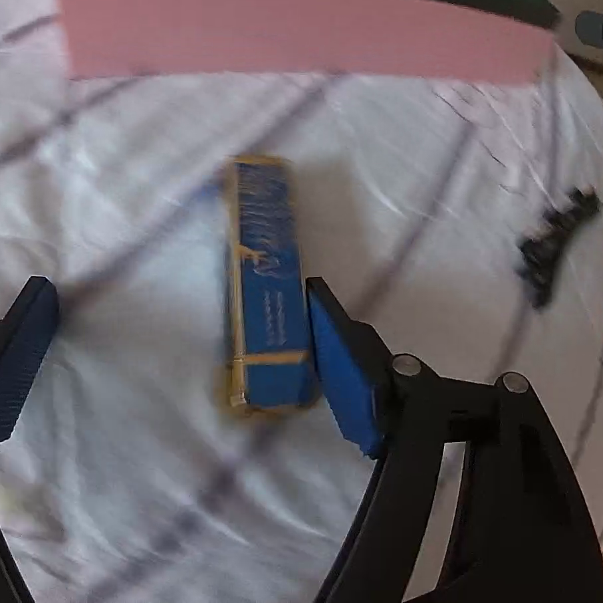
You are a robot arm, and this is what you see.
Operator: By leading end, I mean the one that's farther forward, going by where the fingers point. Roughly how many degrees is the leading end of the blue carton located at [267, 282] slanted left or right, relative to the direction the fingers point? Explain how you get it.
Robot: Ends: upper [254, 155]; lower [274, 409]
Axis, lower to upper (right, down, forward): x=-0.12, y=-0.91, z=0.39
Fingers: x=-0.30, y=-0.54, z=0.79
Result: right by 4°
